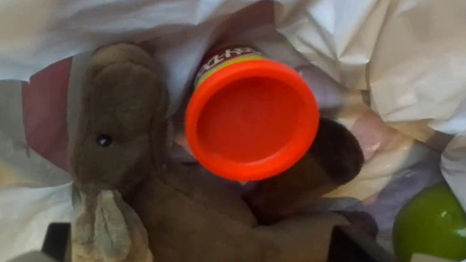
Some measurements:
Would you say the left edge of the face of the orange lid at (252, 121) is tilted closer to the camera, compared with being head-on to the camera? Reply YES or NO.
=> YES
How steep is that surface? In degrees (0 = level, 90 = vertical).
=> 4 degrees
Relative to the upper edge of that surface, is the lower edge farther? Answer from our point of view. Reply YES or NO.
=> YES
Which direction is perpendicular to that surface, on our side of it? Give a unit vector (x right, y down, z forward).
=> x=0.13, y=0.38, z=-0.91
